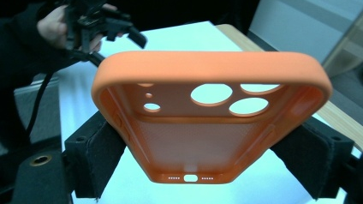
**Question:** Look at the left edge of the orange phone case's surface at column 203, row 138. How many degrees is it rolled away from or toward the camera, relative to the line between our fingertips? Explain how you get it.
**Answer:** Normal (right, down, forward): x=-0.01, y=0.81, z=-0.58
Line between the fingertips: x=1.00, y=0.01, z=0.01
Result: away from the camera by 1 degree

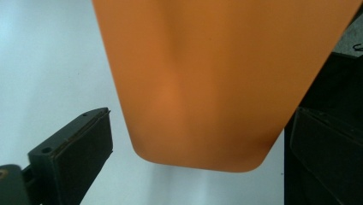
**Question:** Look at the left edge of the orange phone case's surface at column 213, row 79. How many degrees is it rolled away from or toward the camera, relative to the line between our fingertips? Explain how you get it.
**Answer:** Normal (right, down, forward): x=-0.12, y=0.68, z=-0.73
Line between the fingertips: x=1.00, y=0.00, z=0.00
Result: away from the camera by 7 degrees

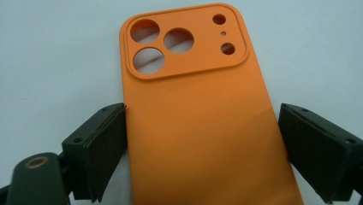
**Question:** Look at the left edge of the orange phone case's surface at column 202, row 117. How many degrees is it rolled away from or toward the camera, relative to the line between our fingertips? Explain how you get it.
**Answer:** Normal (right, down, forward): x=-0.02, y=-0.25, z=-0.97
Line between the fingertips: x=1.00, y=0.00, z=0.00
Result: away from the camera by 1 degree

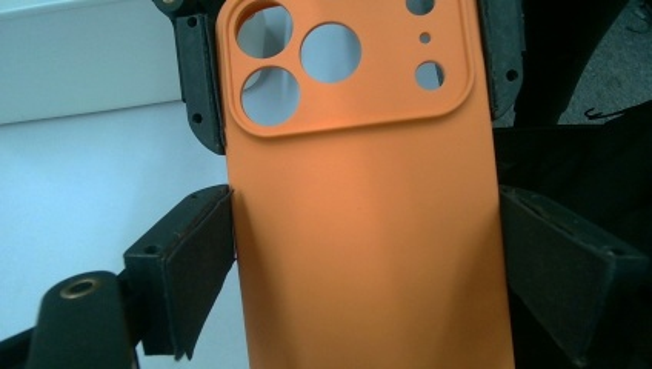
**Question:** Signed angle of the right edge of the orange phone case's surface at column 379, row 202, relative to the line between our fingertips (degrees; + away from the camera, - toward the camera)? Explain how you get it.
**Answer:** Normal (right, down, forward): x=-0.07, y=0.00, z=-1.00
Line between the fingertips: x=1.00, y=0.00, z=0.00
Result: -4

